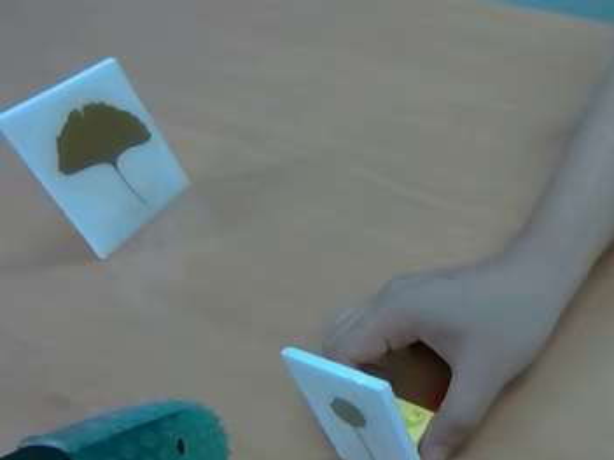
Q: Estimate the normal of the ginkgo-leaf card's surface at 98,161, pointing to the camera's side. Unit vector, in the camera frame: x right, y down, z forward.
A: (0.74, 0.21, -0.63)
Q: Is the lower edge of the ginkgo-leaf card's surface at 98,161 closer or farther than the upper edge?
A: farther
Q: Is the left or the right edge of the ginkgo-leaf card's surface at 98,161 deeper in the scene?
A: the right edge
